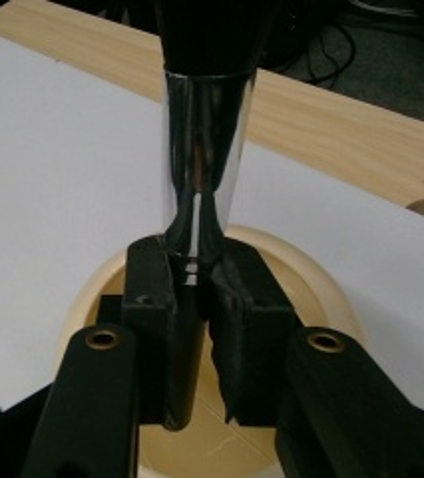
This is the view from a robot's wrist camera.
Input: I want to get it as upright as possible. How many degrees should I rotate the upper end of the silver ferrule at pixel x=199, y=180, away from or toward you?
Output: Turn it toward me by 18°.
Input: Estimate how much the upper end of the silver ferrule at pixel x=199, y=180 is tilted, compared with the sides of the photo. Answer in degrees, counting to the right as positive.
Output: 6
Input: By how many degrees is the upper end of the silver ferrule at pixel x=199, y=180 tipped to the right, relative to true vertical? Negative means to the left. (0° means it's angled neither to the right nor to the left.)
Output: 14
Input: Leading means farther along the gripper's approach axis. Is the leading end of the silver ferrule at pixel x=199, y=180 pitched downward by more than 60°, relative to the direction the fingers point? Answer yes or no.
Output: Yes.
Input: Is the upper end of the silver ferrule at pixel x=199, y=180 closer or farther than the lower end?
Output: Closer.
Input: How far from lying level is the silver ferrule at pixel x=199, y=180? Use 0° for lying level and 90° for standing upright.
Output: 68°.
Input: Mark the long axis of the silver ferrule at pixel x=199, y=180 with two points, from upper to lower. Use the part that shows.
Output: x=210, y=70 and x=189, y=283
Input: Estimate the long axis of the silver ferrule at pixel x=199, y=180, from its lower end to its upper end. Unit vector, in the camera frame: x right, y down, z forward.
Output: (0.10, -0.79, -0.61)
